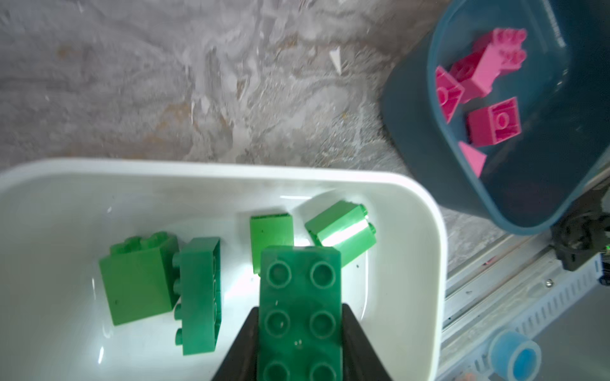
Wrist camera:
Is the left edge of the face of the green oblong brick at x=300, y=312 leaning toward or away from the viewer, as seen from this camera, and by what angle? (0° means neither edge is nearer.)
away from the viewer by 1 degree

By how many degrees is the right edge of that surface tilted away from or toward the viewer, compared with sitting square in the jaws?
toward the viewer by 3 degrees

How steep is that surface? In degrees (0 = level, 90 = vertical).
18 degrees

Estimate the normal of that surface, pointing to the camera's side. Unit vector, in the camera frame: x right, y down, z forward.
[0.00, -0.12, -0.99]

